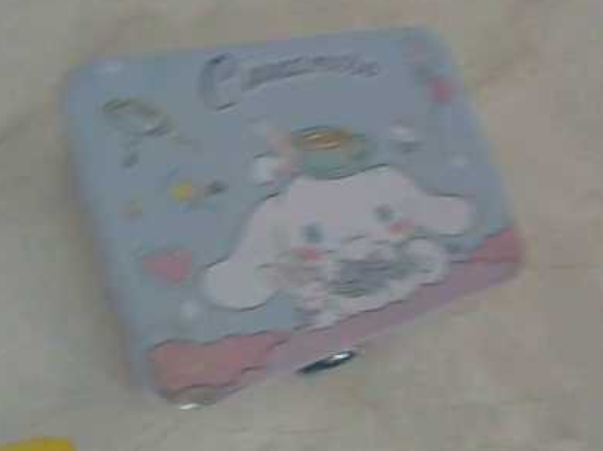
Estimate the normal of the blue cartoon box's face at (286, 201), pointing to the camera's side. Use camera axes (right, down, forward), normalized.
(0.35, -0.26, -0.90)
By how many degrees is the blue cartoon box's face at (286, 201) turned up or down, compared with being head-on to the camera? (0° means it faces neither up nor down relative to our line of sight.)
18 deg up
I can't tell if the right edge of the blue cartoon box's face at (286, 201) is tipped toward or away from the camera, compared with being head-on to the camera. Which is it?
Away from the camera
